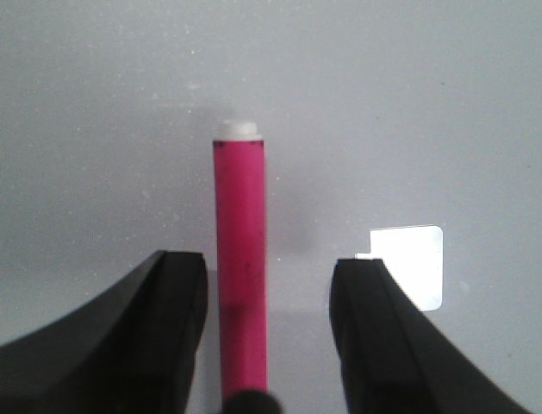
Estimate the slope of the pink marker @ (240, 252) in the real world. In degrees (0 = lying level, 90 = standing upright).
1°
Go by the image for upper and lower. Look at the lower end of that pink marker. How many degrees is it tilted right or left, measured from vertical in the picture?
right by 1°
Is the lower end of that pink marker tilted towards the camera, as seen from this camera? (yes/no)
no
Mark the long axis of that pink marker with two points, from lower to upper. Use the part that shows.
(242, 397) and (238, 121)
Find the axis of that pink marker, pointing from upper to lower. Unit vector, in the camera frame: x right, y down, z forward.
x=0.00, y=0.98, z=0.20
